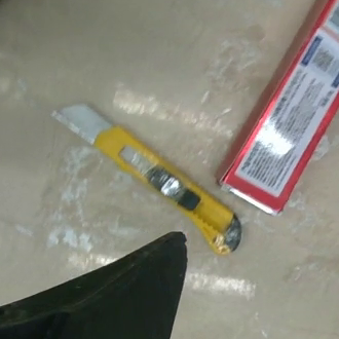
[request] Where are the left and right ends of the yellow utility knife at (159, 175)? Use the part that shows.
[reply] (64, 101) and (242, 240)
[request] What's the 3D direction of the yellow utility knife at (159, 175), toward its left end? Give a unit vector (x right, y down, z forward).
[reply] x=-0.77, y=-0.63, z=0.05
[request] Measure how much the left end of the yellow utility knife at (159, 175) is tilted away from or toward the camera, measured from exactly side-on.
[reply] Away from the camera by 3°
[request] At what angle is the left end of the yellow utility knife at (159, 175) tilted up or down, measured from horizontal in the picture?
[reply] Up by 38°
